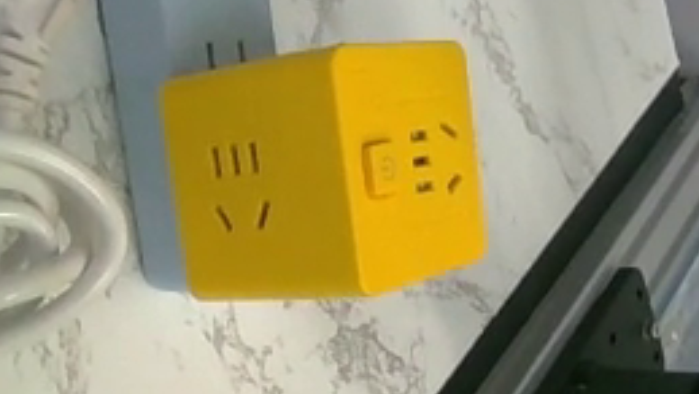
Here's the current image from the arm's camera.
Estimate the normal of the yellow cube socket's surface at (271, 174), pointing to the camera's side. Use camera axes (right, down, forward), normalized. x=-0.61, y=0.12, z=-0.78
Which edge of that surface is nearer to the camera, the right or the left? right
